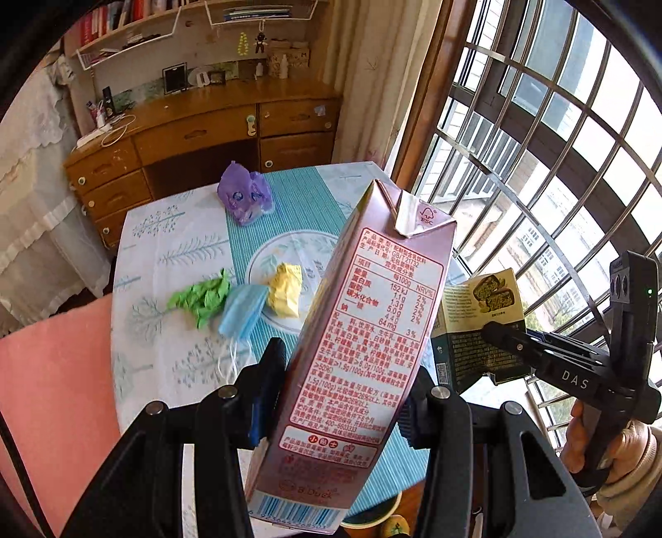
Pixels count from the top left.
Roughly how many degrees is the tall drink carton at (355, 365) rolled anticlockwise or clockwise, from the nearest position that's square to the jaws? clockwise by 24 degrees
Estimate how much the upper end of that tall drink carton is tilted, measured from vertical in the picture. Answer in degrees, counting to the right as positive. 22
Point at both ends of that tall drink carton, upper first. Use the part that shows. (415, 190) and (277, 528)
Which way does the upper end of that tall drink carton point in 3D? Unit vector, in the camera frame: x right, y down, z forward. x=0.37, y=-0.89, z=0.26
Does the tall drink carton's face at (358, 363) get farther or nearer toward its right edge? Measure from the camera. farther
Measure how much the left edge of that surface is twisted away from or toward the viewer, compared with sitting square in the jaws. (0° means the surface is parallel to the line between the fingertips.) toward by 5 degrees
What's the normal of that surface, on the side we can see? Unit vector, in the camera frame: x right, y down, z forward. x=0.10, y=-0.24, z=-0.97
